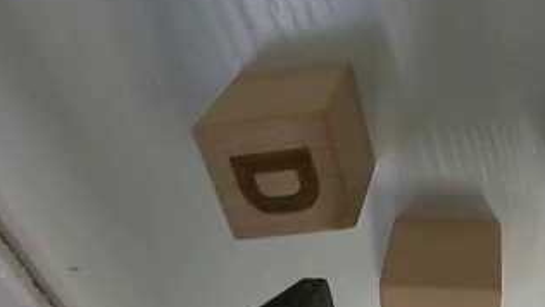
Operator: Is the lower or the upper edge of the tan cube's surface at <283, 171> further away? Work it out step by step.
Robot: Normal (right, down, forward): x=-0.26, y=0.45, z=-0.85
Result: Lower
